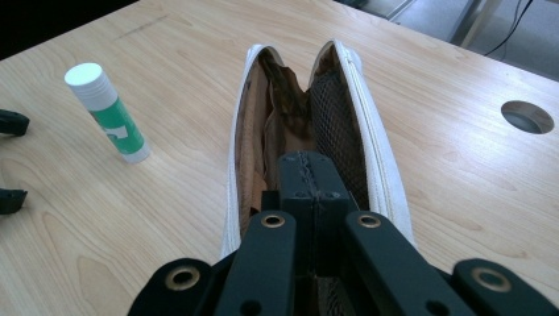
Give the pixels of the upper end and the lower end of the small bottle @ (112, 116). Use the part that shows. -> (77, 65) and (142, 160)
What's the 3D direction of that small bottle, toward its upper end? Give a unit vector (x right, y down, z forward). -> [-0.01, -0.59, -0.81]
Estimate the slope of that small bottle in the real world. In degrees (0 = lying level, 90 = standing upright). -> 90 degrees
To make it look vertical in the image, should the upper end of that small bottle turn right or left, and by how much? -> Turn it 34 degrees right
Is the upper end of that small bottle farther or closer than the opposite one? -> Closer
